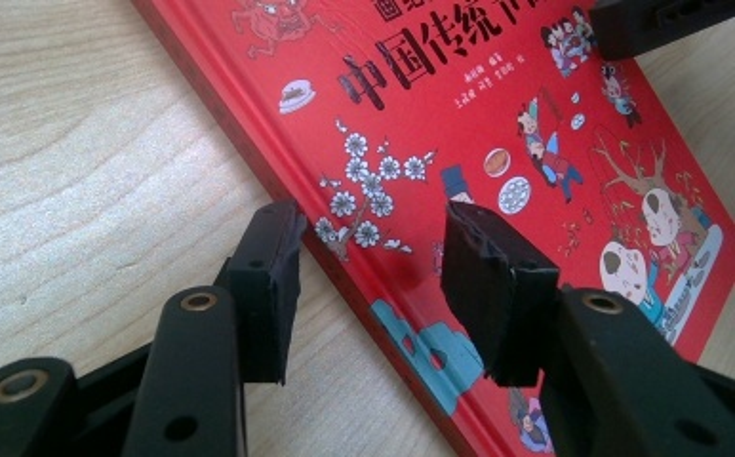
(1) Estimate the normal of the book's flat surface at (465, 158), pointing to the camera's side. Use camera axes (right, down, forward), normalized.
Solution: (0.47, -0.18, -0.87)
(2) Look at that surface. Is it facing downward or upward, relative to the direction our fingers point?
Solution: up
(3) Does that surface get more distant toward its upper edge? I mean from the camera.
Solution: yes
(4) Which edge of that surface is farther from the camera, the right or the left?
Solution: the right edge
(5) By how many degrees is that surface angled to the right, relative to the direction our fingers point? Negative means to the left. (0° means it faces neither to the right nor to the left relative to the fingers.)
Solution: 26
